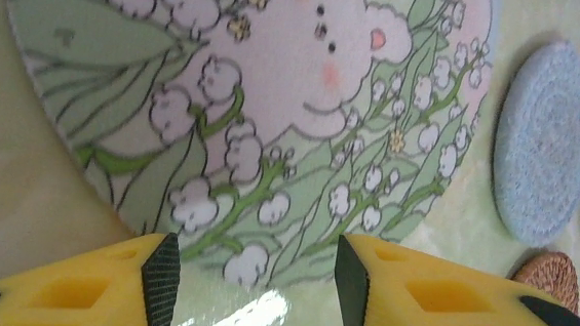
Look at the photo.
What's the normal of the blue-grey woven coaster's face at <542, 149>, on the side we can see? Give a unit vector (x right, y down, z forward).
x=0.63, y=0.20, z=-0.75
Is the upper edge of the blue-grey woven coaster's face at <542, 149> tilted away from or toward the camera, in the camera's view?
toward
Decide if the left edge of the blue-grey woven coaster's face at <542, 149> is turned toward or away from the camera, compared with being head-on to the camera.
toward
